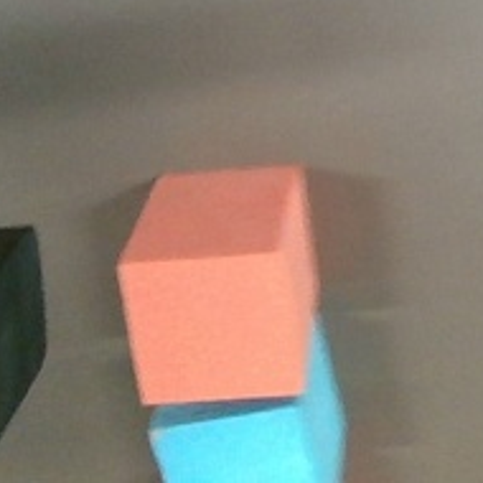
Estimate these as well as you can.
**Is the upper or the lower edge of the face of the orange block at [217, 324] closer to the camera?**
upper

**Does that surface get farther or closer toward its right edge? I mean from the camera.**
closer

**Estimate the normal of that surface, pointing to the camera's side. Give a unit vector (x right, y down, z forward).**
[-0.14, 0.50, -0.85]

